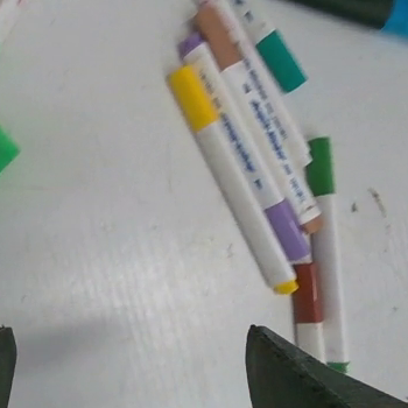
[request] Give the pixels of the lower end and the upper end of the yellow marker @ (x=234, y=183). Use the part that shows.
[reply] (x=287, y=295) and (x=179, y=69)
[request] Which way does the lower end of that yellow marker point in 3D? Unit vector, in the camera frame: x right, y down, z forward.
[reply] [0.44, 0.90, 0.06]
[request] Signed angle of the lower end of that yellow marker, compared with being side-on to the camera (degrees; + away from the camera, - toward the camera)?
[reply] 3
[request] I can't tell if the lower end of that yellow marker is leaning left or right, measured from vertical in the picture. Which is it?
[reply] right
